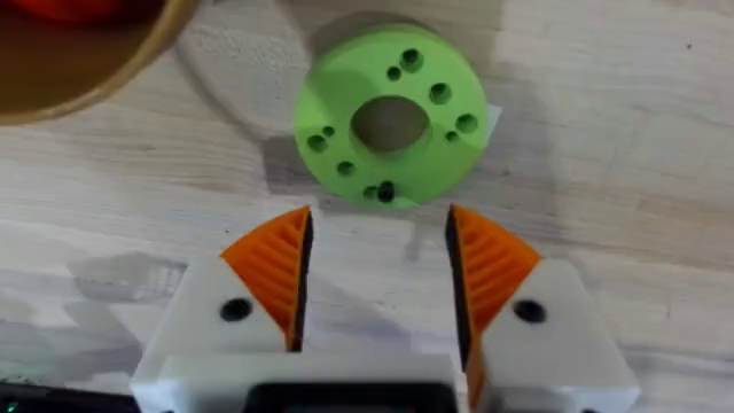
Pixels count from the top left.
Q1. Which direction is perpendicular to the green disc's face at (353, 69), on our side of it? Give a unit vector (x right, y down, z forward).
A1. (-0.03, 0.60, -0.80)

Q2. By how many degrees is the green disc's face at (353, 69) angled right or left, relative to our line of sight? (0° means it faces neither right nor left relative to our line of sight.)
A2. left by 4°

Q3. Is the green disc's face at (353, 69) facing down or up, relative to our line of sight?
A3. down

